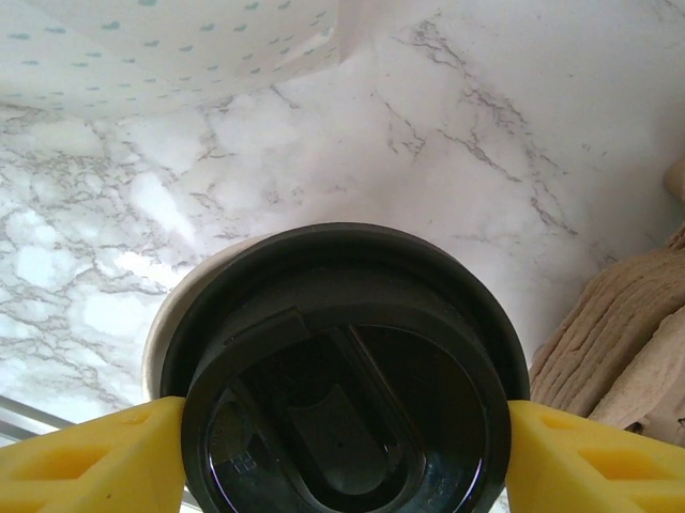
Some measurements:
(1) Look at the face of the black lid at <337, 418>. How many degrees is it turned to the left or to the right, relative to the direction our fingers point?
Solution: right by 4 degrees
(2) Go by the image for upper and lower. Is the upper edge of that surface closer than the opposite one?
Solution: yes
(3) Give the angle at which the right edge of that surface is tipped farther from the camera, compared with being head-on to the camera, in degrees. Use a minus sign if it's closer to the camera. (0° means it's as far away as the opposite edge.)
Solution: 4
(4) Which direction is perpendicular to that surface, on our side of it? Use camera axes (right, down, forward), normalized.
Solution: [0.07, 0.19, -0.98]
